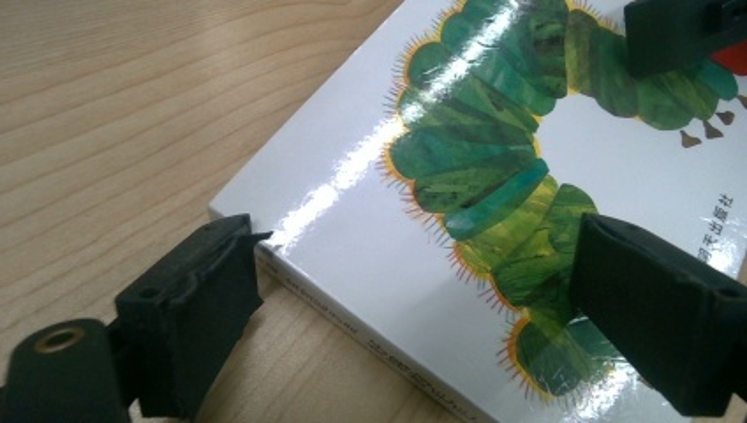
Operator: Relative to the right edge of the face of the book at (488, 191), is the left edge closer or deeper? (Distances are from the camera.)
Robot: Closer.
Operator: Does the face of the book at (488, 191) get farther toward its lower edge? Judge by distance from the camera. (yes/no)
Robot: No.
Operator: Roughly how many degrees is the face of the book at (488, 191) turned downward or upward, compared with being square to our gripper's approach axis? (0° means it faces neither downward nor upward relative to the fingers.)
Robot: 37° up.
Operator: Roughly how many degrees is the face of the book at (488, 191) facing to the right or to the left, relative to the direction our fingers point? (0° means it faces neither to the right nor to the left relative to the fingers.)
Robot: 10° right.
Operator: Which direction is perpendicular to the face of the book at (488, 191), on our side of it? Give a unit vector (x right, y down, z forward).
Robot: x=0.13, y=-0.33, z=-0.94
